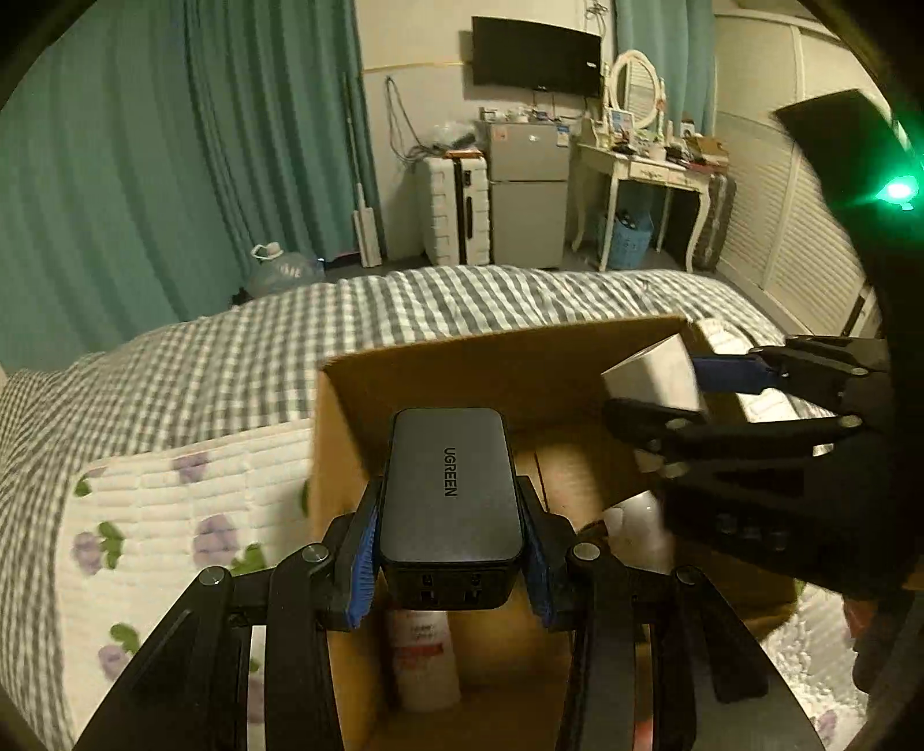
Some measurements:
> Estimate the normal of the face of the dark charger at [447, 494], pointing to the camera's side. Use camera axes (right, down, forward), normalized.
[0.03, -0.82, -0.57]
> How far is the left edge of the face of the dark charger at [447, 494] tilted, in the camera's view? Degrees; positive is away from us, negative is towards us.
0
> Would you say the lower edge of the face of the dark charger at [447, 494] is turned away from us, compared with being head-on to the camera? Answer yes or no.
No
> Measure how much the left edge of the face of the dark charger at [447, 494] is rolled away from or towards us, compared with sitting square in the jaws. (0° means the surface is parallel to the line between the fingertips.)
1° away from us
